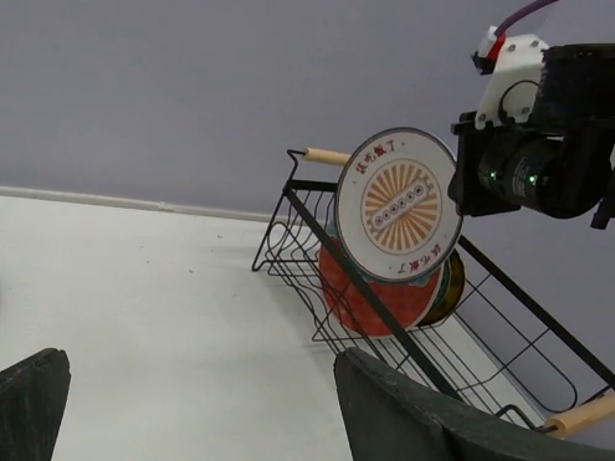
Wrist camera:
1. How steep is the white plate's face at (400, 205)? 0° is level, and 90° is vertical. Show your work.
Normal (right, down, forward): [-0.24, 0.02, -0.97]
Up: [0.44, -0.78, -0.44]
Result: 72 degrees.
